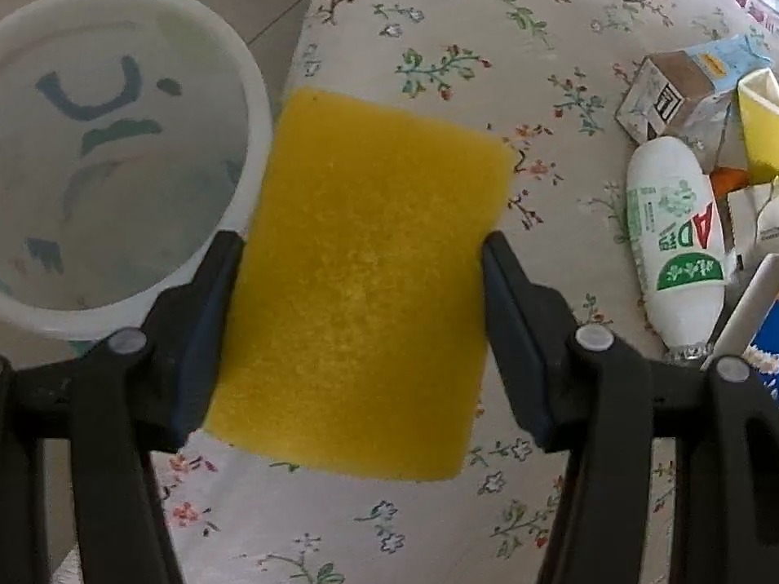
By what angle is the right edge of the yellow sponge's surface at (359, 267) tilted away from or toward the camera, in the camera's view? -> 7 deg away from the camera
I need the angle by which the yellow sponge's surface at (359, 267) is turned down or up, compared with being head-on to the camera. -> 7 deg up
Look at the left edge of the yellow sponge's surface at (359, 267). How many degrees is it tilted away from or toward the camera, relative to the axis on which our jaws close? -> 6 deg toward the camera
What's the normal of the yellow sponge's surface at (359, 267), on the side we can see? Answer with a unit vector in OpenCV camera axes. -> x=0.18, y=-0.07, z=-0.98
